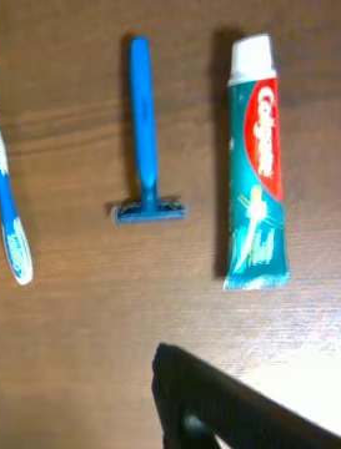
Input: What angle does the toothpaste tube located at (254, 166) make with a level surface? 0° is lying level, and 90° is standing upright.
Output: 5 degrees
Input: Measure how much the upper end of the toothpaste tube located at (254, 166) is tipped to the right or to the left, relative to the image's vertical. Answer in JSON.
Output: {"direction": "left", "degrees": 2}
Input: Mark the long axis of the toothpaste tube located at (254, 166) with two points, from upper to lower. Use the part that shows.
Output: (250, 37) and (258, 290)
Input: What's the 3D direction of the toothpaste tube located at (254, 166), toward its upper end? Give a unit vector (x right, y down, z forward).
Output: x=-0.06, y=-0.97, z=-0.23
